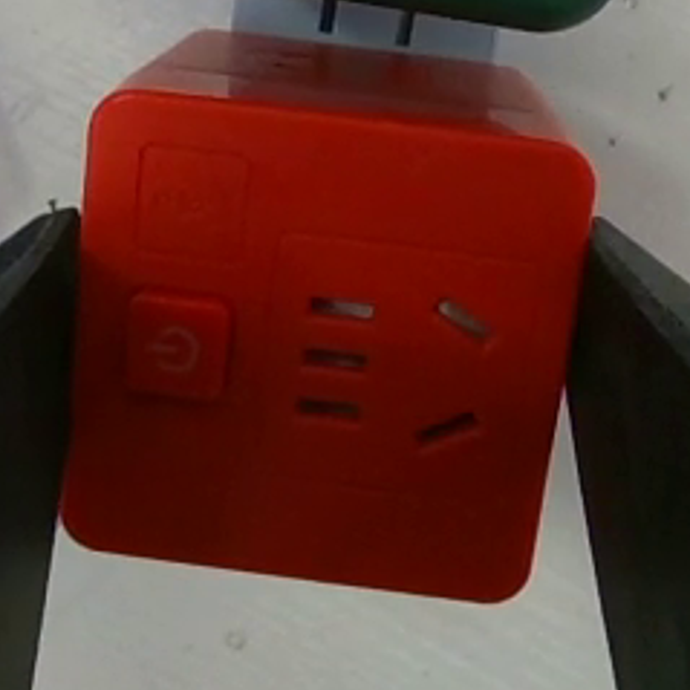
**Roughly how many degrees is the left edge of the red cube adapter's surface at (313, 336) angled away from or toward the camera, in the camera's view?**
Away by 3°.

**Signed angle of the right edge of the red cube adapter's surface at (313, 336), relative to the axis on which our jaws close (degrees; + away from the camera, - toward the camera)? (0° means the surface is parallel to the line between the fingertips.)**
-2

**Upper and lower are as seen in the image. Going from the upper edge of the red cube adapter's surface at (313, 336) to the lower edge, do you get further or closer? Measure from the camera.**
Further.

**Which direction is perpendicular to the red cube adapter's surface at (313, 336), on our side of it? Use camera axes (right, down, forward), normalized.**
x=-0.02, y=0.24, z=-0.97

